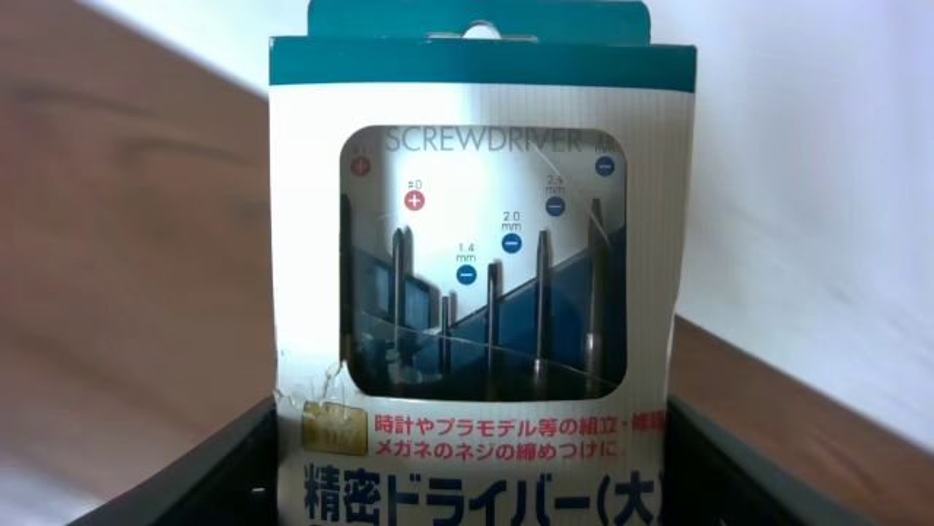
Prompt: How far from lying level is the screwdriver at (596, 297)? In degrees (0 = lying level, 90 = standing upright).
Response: 16 degrees

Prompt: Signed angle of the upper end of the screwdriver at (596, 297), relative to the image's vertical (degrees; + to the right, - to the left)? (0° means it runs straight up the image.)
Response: 2

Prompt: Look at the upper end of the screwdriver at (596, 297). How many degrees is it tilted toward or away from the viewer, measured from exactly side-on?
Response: 0 degrees

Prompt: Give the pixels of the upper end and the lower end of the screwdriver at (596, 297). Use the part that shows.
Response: (598, 199) and (593, 398)

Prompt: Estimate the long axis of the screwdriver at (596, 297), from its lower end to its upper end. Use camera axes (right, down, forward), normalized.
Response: [0.04, -1.00, 0.06]

